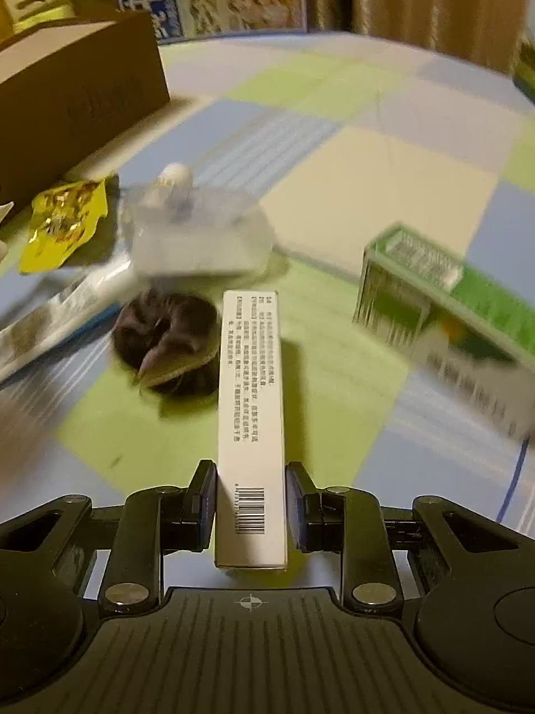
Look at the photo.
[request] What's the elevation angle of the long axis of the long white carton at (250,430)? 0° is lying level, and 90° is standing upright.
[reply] 1 degree.
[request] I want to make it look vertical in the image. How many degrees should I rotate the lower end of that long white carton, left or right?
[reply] Turn it left by 1 degree.
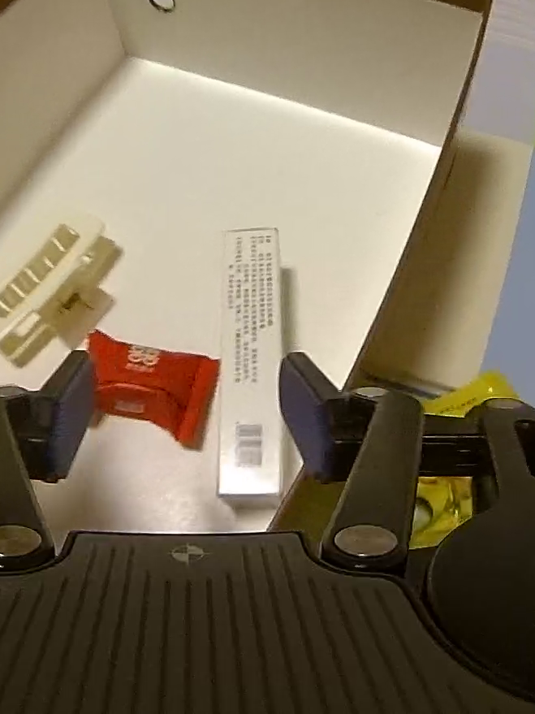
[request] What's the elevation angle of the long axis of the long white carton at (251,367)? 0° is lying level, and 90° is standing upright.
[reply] 1 degree.
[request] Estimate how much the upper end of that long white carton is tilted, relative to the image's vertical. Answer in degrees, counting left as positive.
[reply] -1
